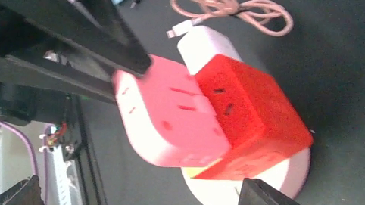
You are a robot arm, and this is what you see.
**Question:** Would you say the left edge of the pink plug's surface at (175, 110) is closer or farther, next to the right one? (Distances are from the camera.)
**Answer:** closer

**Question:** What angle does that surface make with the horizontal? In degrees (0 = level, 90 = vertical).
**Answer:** 89 degrees

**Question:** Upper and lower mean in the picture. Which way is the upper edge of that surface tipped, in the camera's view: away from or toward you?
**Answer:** away from me

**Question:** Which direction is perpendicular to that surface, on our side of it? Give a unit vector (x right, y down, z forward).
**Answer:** [0.64, -0.57, -0.52]

